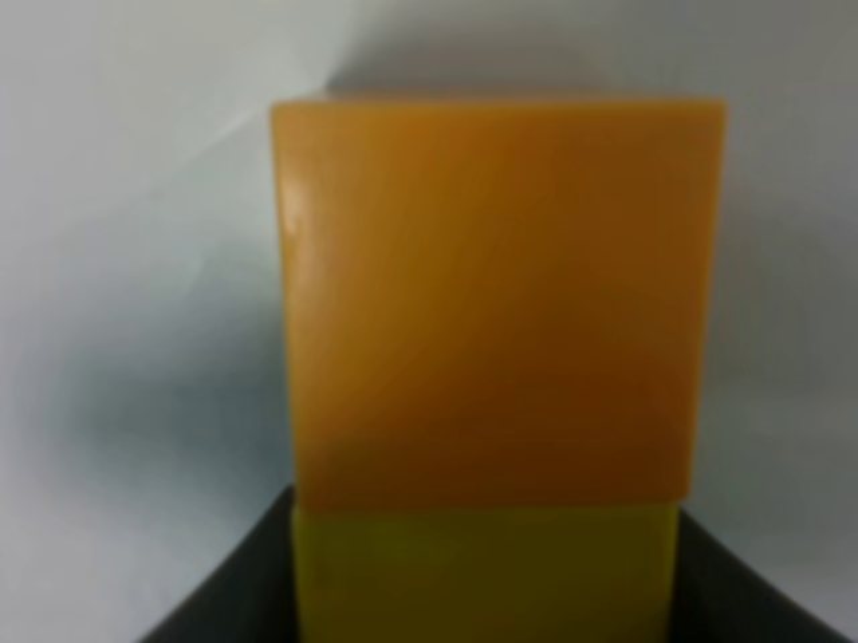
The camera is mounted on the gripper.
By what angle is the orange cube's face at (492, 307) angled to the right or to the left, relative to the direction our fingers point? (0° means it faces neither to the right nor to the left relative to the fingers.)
1 deg to the right

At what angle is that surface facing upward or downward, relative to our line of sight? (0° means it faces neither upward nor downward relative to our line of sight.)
17 deg downward

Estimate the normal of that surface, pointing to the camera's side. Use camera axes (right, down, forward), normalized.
(0.05, 0.30, -0.95)

